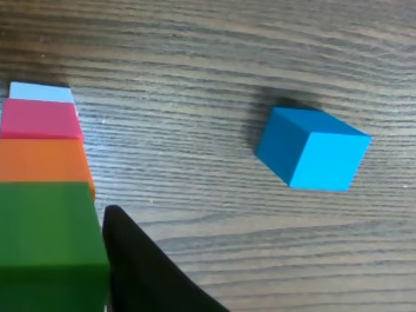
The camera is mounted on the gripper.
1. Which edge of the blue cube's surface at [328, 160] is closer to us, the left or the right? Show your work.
Normal (right, down, forward): [0.39, 0.45, -0.80]
Result: The left edge
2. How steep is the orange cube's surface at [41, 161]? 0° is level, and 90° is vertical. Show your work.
Normal (right, down, forward): [0.21, -0.86, -0.47]
Up: [0.40, 0.47, -0.79]
Result: 87 degrees
